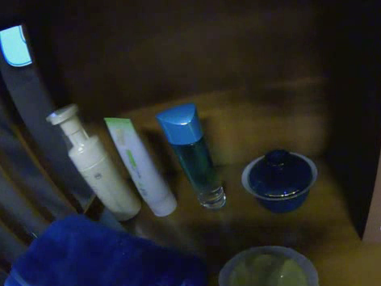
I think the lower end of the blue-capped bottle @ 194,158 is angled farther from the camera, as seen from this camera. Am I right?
Yes
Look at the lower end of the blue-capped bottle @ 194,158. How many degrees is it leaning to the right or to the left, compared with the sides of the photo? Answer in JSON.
{"direction": "right", "degrees": 23}
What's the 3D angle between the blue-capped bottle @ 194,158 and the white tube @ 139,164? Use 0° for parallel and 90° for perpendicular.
7 degrees
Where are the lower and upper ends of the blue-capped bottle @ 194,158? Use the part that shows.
217,208 and 173,107
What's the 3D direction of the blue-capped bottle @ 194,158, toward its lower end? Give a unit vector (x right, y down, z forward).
x=0.30, y=0.80, z=0.52
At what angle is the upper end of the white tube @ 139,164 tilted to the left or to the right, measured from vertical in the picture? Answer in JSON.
{"direction": "left", "degrees": 29}
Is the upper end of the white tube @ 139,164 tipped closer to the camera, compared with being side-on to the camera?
Yes
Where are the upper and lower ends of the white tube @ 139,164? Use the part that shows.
113,114 and 169,214
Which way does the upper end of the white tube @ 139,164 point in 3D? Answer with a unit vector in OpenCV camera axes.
x=-0.31, y=-0.86, z=-0.41
